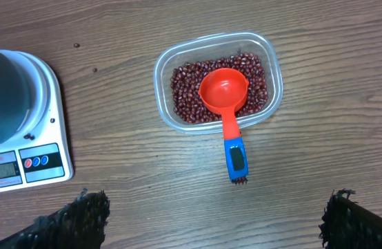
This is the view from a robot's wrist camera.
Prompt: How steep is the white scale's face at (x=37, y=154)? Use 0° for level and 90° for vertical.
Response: 6 degrees.

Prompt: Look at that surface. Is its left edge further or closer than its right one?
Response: Further.

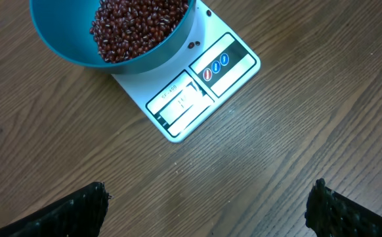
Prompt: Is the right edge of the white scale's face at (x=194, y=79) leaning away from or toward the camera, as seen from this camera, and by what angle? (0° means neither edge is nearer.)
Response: 6 degrees toward the camera.

